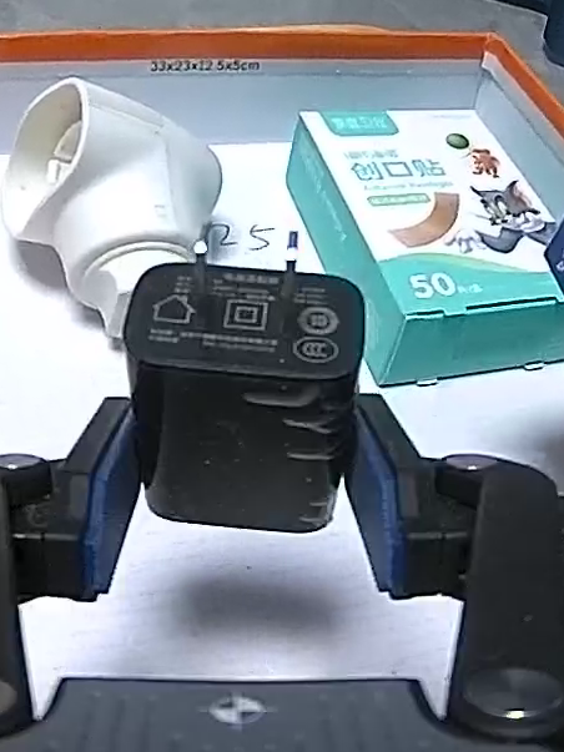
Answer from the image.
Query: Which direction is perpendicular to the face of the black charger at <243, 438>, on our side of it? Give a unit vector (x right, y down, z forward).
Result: [-0.11, 0.68, -0.72]
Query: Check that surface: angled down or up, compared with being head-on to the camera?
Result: Down
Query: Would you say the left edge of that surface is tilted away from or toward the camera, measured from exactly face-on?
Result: Away
